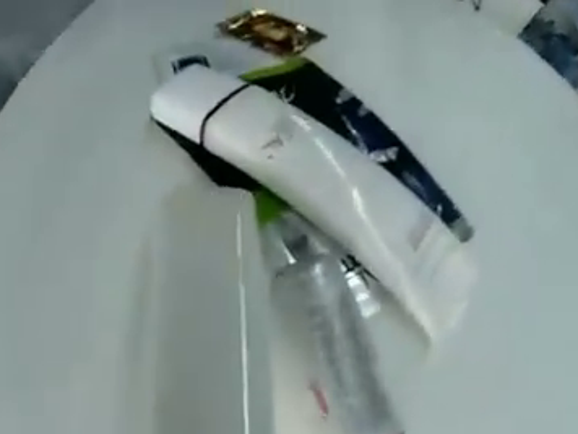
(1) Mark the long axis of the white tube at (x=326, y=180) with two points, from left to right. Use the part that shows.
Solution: (x=157, y=87) and (x=467, y=311)
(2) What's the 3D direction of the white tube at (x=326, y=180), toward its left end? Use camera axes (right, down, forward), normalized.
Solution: x=-0.81, y=-0.58, z=-0.02
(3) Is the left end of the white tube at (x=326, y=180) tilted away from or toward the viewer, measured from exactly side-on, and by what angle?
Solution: 3 deg toward
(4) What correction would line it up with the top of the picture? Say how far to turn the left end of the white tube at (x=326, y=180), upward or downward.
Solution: Turn it 36 deg down
